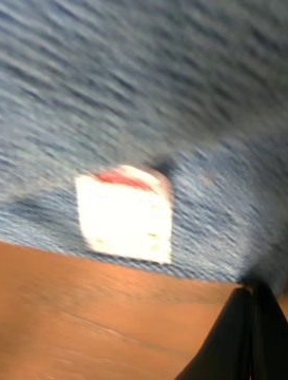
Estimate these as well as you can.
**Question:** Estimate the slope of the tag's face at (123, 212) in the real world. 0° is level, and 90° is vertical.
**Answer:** 2 degrees

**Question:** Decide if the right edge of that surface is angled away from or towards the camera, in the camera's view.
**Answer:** Towards the camera

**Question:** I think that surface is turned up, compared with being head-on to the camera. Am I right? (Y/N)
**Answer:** N

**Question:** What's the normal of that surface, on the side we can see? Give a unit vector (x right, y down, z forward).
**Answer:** [-0.32, 0.63, -0.71]

